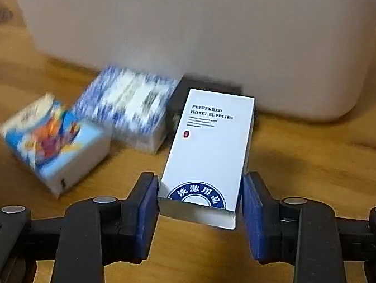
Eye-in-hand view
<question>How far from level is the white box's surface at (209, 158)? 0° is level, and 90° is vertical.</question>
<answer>6 deg.</answer>
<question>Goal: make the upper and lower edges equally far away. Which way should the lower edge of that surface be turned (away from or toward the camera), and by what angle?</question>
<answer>Turn it away from the camera by 35 deg.</answer>
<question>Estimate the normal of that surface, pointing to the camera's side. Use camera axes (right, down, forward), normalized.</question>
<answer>(-0.04, -0.61, -0.79)</answer>
